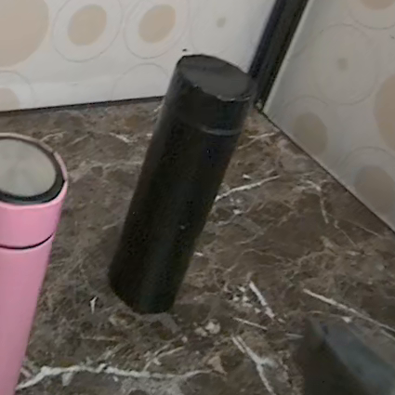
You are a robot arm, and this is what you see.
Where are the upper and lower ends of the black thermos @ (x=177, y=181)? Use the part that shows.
(x=220, y=59) and (x=131, y=309)
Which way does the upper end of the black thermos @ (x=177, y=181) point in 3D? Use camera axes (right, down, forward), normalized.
[0.32, -0.75, -0.58]
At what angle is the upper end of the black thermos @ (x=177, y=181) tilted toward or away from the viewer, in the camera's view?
37° toward the viewer.
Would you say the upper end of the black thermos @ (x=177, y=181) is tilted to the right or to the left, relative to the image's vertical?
To the right.
